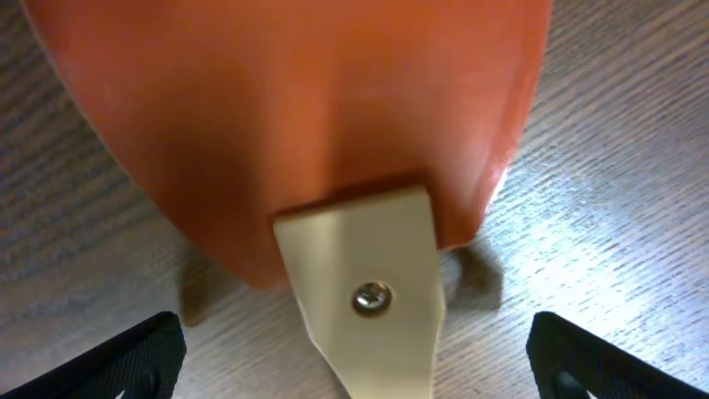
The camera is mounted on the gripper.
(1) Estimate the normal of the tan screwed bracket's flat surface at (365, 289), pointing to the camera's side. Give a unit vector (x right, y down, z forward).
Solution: [0.08, 0.29, -0.95]
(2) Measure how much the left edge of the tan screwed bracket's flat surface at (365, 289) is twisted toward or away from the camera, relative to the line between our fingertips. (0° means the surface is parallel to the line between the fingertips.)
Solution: 4 degrees toward the camera
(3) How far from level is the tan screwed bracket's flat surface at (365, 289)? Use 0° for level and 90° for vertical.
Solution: 0 degrees
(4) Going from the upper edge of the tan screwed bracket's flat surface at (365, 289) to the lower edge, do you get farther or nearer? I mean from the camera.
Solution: farther
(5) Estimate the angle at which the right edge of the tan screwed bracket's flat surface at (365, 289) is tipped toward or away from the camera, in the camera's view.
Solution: 7 degrees away from the camera
